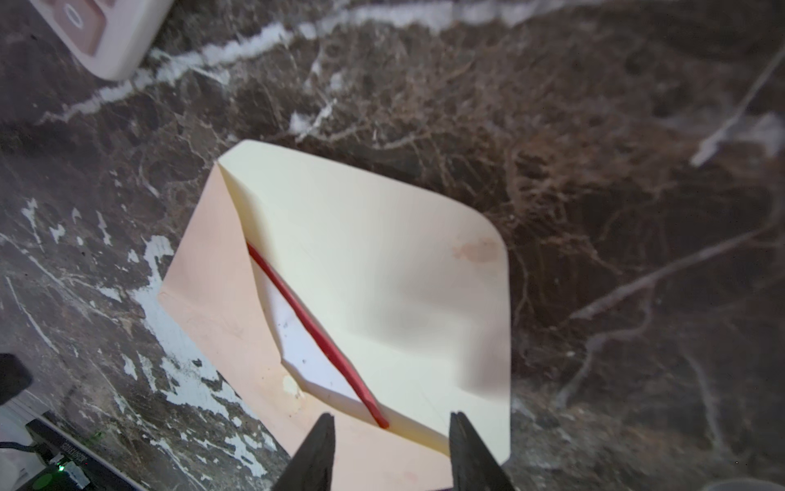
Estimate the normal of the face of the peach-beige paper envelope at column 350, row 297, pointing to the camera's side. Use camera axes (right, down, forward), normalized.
(-0.30, 0.35, -0.89)
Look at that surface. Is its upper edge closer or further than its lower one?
closer
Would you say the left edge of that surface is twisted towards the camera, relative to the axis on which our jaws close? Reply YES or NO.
NO
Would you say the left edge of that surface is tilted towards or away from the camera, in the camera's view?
away from the camera
